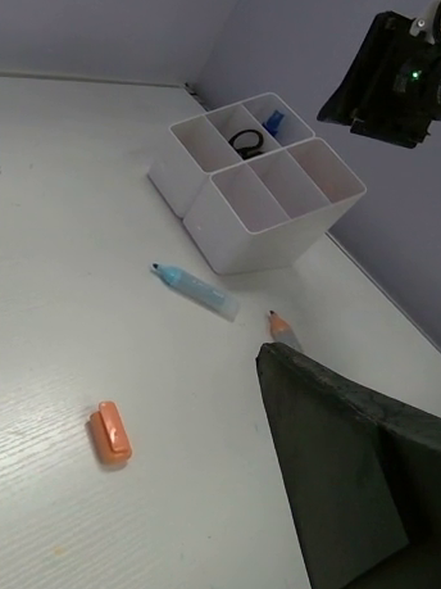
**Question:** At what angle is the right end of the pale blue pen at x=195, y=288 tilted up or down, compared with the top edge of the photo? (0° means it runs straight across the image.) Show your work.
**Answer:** Ends: right x=238, y=312; left x=152, y=265
Result: 28° down

